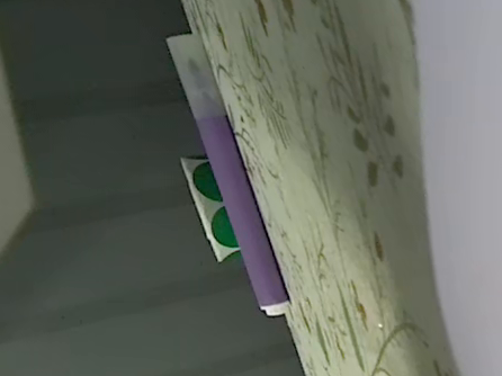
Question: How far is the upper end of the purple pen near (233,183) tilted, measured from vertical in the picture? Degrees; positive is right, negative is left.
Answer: -19

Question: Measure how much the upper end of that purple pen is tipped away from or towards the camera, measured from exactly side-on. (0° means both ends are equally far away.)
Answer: away from the camera by 2 deg

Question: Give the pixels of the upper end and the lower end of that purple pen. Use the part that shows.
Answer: (182,34) and (278,315)

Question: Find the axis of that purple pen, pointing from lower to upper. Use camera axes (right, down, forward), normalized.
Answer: [-0.26, -0.97, 0.03]

